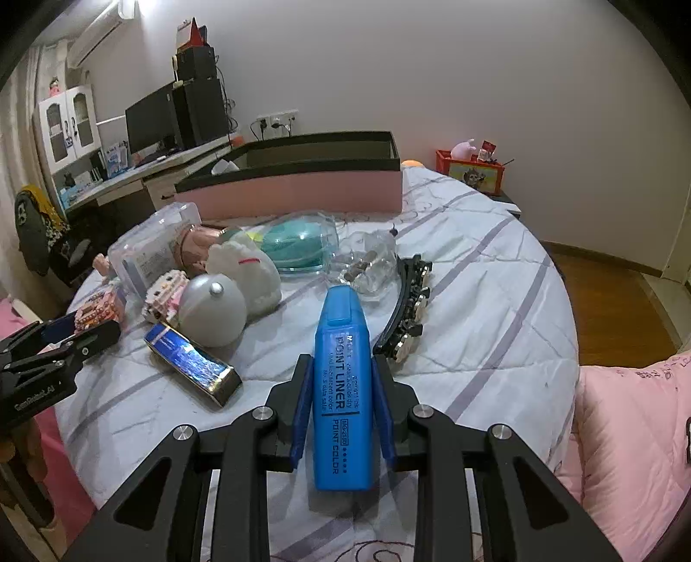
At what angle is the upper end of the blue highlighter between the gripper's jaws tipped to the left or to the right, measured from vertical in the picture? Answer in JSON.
{"direction": "none", "degrees": 0}
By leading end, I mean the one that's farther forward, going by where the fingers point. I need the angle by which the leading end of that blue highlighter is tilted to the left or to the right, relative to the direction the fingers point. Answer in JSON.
{"direction": "none", "degrees": 0}
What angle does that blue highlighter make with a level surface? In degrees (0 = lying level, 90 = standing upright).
5°.
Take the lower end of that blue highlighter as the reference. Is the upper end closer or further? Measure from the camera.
Further.
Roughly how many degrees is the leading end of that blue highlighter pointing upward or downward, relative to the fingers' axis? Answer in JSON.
{"direction": "up", "degrees": 32}
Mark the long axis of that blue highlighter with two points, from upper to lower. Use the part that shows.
341,286 and 343,490
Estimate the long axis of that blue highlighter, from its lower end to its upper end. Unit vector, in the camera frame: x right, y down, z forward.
[-0.02, -0.69, 0.72]
